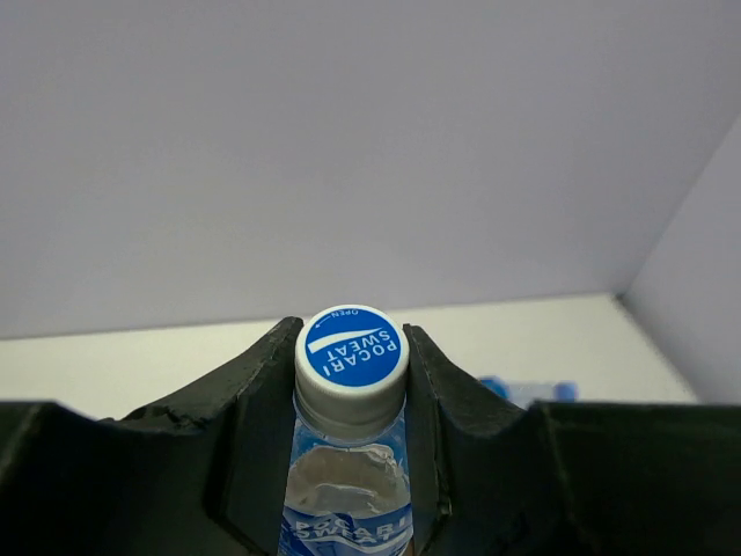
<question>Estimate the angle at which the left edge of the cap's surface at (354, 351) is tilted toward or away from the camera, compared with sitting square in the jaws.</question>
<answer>6° toward</answer>
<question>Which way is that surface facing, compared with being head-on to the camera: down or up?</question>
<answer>up</answer>
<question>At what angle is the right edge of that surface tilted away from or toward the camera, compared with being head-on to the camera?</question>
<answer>6° away</answer>
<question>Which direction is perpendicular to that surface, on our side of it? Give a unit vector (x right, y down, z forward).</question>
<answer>(0.11, -0.70, -0.71)</answer>
